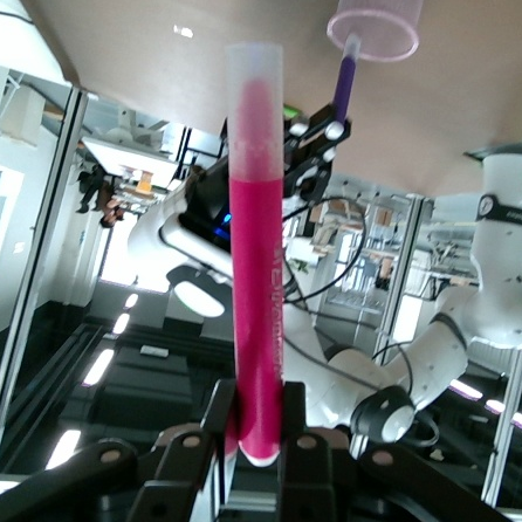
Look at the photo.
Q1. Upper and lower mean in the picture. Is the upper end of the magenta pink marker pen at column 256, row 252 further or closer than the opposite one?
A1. Closer

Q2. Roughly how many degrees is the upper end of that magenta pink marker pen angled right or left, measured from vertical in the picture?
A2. Left by 1°

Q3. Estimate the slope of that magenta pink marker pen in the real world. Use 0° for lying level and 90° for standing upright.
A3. 68°

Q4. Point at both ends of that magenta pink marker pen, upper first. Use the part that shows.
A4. column 253, row 43 and column 259, row 465

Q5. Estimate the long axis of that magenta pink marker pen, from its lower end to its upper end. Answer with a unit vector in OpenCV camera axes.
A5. x=-0.01, y=-0.95, z=-0.31

